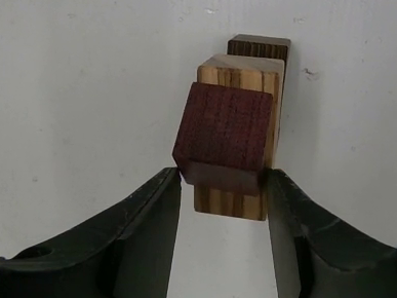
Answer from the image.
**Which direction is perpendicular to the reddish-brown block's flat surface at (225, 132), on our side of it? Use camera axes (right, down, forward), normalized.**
[-0.16, -0.29, -0.94]

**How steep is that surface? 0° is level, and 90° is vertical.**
39 degrees

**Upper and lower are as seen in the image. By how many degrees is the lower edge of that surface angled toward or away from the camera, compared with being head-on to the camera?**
20 degrees toward the camera

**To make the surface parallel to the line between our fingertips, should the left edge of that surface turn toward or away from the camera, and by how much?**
turn it 4 degrees toward the camera

